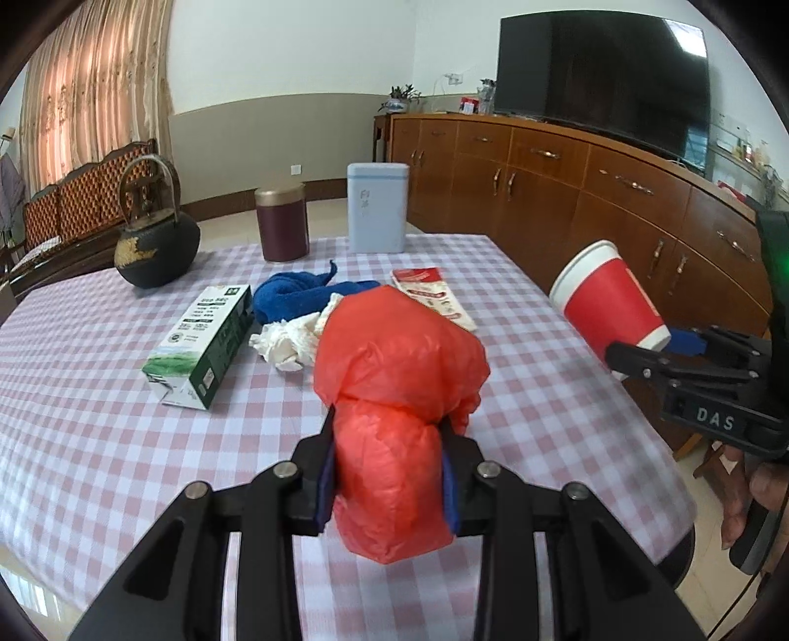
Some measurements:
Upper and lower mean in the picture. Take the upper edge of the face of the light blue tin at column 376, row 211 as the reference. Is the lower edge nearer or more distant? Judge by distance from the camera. More distant
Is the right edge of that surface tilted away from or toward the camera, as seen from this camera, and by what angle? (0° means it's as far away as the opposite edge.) 0°
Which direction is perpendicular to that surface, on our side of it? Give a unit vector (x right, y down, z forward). [0.05, 0.56, -0.83]
